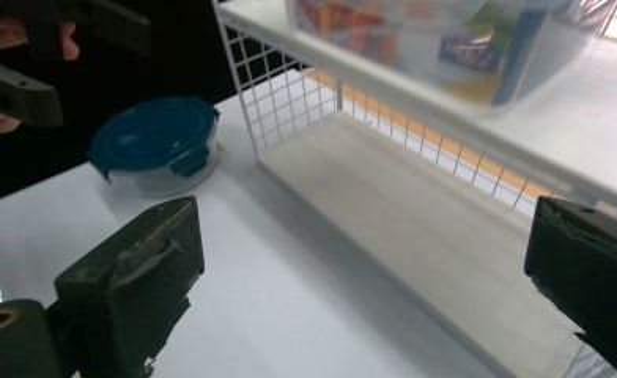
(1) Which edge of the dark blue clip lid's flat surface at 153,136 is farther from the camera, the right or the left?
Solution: The left edge
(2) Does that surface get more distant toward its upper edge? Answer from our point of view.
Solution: Yes
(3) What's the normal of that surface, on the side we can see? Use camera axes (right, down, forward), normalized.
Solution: (-0.11, -0.67, -0.74)
